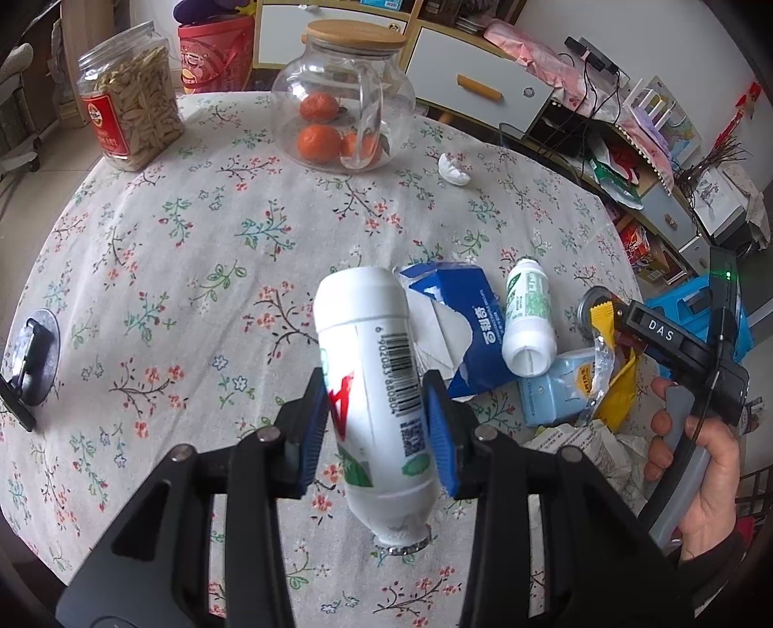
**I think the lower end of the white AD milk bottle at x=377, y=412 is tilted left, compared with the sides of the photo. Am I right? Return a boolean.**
False

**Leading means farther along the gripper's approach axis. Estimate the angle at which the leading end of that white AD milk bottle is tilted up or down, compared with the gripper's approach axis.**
61 degrees up

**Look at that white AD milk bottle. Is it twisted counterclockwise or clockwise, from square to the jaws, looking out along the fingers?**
Counterclockwise

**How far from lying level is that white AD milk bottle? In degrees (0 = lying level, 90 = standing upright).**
10 degrees

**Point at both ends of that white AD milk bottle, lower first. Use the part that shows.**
x=402, y=554 and x=353, y=267

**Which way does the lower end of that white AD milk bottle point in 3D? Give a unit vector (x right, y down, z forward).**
[0.17, 0.97, -0.19]

